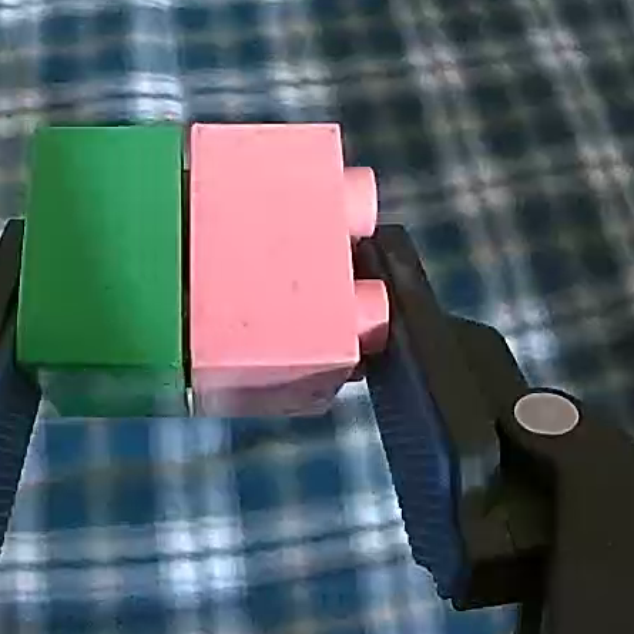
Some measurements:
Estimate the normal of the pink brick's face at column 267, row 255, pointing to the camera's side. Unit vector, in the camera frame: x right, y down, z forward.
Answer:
(0.15, -0.28, -0.95)
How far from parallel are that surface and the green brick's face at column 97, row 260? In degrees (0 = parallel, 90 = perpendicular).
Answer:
2°
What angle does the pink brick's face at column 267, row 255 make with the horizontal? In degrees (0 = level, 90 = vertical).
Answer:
7°
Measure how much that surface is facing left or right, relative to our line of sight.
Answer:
6° right
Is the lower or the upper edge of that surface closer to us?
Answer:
lower
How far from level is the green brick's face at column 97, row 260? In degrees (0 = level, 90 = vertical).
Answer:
5°
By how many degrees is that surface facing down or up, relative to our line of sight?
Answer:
22° up
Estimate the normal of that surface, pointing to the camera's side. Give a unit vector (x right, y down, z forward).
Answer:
(0.13, -0.31, -0.94)
